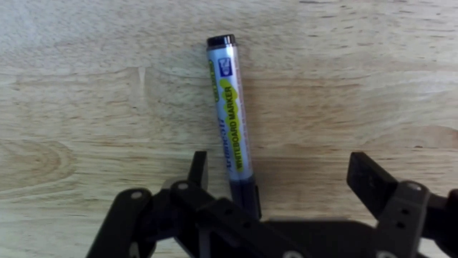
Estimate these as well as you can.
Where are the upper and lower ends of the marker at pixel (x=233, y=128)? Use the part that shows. (x=218, y=35) and (x=248, y=219)
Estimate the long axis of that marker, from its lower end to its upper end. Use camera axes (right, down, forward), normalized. (-0.16, -0.94, -0.30)
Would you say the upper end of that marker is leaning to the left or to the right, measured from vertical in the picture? to the left
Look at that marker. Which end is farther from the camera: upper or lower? the lower end
